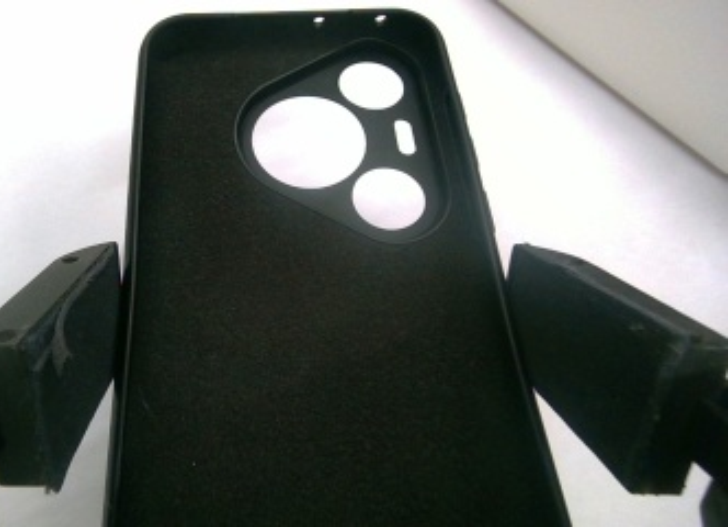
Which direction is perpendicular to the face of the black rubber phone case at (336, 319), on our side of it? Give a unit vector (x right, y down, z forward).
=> x=0.20, y=-0.42, z=-0.89
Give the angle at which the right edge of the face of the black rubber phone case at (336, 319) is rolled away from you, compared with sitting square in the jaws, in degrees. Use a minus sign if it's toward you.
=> 1
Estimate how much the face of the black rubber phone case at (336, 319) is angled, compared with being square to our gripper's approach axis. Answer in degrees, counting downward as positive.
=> -42
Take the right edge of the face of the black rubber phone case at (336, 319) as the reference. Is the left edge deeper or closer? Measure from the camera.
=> Closer.
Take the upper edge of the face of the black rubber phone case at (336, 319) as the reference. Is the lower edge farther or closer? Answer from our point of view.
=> Closer.
